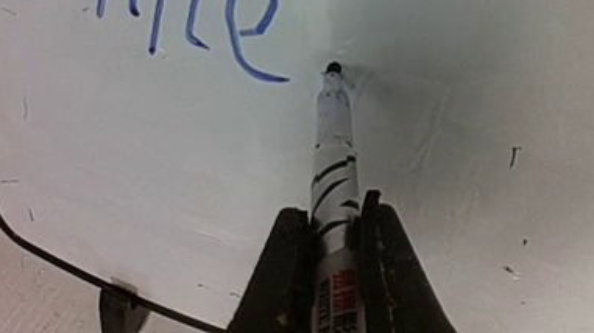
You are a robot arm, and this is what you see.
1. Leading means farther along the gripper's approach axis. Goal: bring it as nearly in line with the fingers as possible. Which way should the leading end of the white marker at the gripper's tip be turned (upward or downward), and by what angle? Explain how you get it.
Ends: upper 334,63; lower 337,332
Axis, lower to upper (right, down, forward): (0.06, -0.54, 0.84)
Fingers: (0.05, -0.75, 0.66)
Result: Turn it 15° up
